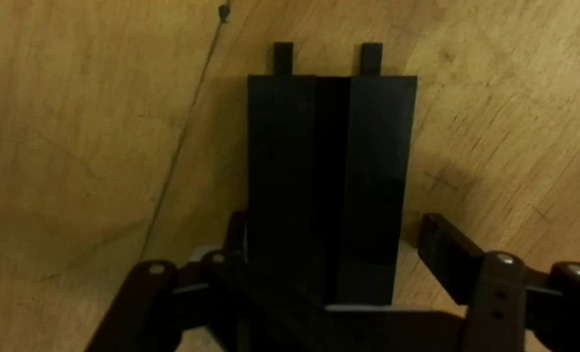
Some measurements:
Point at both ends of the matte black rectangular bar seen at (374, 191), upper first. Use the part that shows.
(385, 76) and (363, 307)
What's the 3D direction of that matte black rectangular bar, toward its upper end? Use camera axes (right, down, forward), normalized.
[0.03, -0.96, -0.28]
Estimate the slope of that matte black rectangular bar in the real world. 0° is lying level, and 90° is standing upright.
2 degrees.
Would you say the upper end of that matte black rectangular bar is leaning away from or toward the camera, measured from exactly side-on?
Toward.
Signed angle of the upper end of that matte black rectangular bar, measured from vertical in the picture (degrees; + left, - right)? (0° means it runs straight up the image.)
-6
